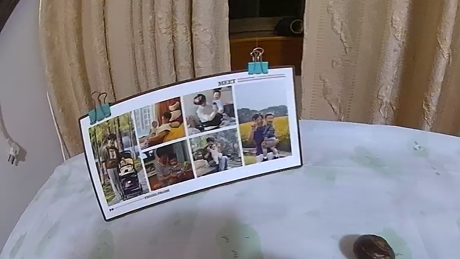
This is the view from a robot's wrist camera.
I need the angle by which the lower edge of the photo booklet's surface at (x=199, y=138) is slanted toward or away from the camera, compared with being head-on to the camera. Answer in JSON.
{"direction": "away", "degrees": 5}
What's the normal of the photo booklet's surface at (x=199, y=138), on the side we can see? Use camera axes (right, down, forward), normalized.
[0.11, 0.06, -0.99]
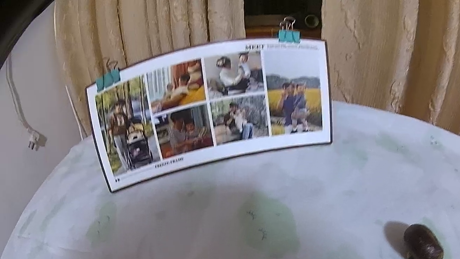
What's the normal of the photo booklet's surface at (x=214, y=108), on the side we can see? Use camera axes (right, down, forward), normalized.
[0.08, 0.10, -0.99]
